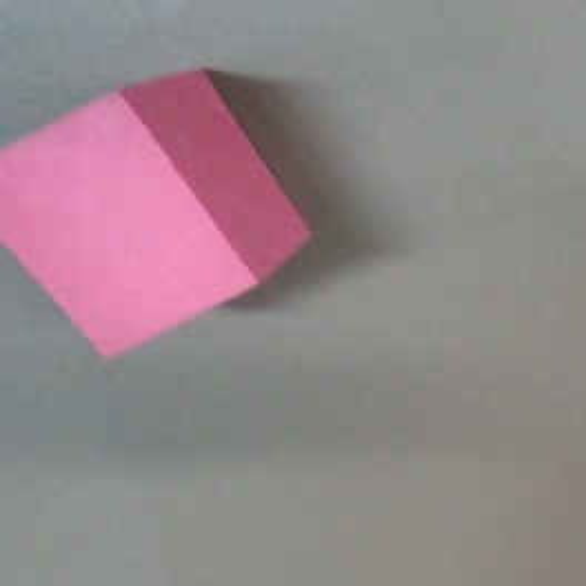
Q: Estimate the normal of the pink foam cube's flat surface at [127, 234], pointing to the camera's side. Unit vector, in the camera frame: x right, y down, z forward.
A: x=-0.31, y=0.31, z=-0.90
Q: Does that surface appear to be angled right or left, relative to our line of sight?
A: left
